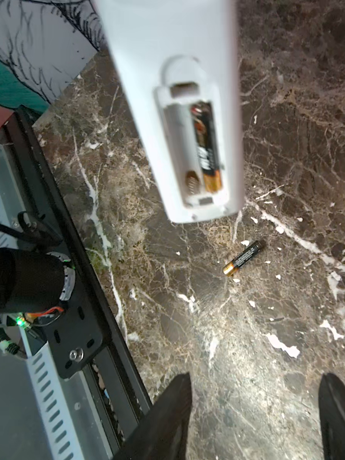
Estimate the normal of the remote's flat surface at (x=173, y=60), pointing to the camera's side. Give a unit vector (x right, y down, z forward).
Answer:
x=0.05, y=0.70, z=-0.71
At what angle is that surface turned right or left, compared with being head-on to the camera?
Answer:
right by 2°
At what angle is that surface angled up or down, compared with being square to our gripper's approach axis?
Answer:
down by 21°
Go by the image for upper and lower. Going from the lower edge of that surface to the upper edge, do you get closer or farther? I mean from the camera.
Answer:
closer
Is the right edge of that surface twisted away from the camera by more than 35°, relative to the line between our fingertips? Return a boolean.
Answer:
false
